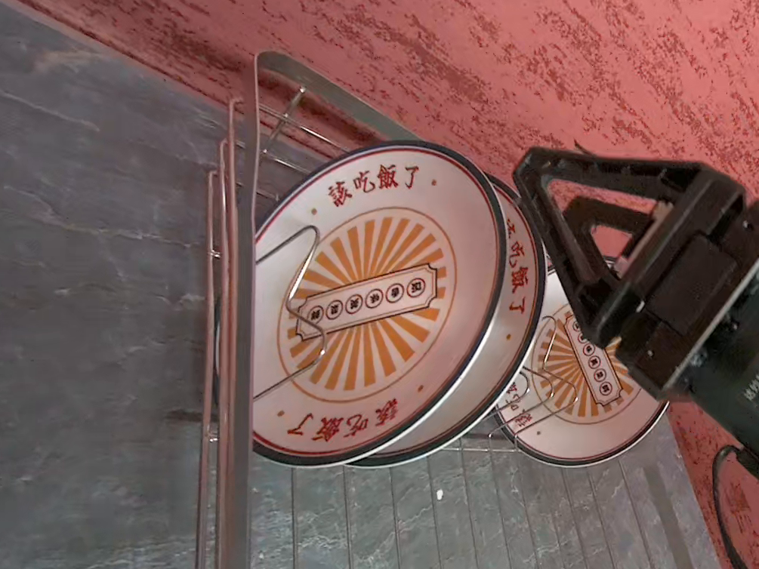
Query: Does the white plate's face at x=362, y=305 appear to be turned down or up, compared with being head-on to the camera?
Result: Up.
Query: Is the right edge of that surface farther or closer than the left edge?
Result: Closer.
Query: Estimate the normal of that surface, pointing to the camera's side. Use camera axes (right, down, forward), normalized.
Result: x=-0.57, y=-0.42, z=-0.70
